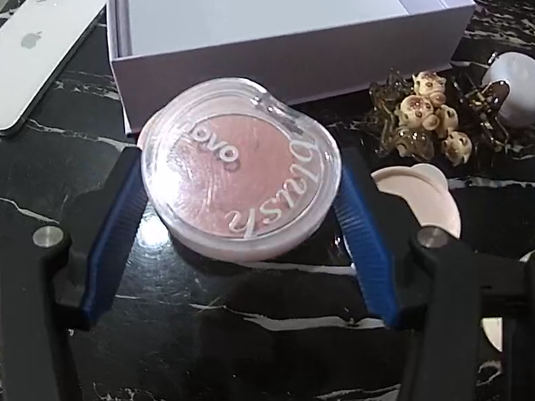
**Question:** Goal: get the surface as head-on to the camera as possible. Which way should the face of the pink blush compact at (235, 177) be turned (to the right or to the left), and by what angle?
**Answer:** Turn it 1° left.

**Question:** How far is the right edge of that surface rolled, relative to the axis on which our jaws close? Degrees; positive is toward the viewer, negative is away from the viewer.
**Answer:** -1

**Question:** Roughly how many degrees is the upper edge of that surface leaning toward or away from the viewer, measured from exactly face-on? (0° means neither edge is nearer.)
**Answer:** 24° away.

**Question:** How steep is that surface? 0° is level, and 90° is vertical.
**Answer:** 2°.

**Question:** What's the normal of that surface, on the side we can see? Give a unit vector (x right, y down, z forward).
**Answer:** [0.08, -0.36, -0.93]

